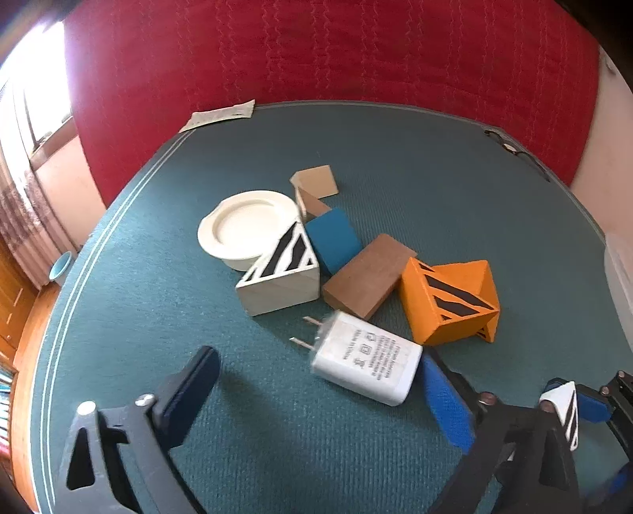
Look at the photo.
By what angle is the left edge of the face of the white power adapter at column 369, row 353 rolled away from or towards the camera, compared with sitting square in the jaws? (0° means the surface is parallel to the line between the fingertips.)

1° away from the camera

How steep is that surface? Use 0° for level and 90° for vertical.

3°

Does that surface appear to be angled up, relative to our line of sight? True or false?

true

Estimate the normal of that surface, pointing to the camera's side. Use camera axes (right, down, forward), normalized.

(0.00, -0.62, -0.79)

